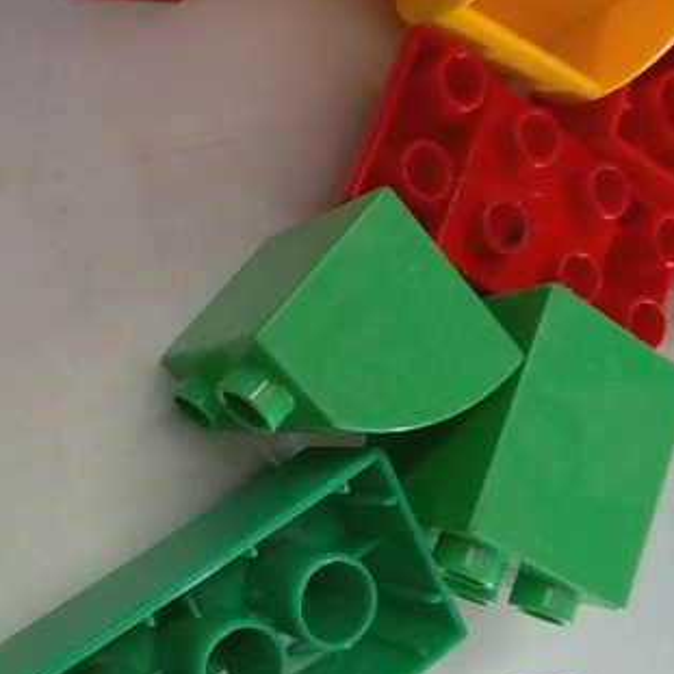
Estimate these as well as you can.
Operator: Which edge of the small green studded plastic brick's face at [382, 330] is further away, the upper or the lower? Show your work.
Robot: Normal (right, down, forward): x=0.54, y=-0.11, z=-0.84
Result: Upper.
